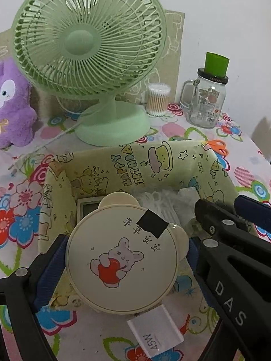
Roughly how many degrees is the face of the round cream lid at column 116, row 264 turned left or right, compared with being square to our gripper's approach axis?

2° right.

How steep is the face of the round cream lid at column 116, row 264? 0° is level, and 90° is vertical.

10°.

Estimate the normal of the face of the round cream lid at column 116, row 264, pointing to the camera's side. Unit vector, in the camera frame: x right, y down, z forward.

(0.09, -0.49, -0.87)

